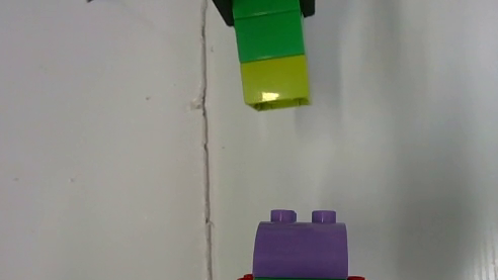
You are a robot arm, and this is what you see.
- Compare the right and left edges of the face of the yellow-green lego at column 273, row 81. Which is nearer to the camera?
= Right
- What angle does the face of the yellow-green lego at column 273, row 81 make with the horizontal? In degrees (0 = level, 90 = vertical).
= 19 degrees
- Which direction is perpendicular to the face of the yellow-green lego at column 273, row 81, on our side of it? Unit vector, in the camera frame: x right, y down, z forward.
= [-0.21, -0.06, -0.98]
